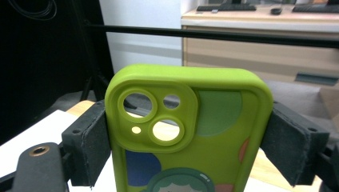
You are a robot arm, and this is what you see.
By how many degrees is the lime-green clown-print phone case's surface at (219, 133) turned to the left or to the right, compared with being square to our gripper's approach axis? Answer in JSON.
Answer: {"direction": "none", "degrees": 0}
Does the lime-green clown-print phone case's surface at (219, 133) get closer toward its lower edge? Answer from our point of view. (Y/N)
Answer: N
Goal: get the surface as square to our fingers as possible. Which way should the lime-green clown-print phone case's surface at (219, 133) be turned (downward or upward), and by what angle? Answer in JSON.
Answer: {"turn": "up", "degrees": 4}
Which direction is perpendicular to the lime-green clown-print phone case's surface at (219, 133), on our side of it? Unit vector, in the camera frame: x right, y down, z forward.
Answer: [0.01, 0.37, -0.93]
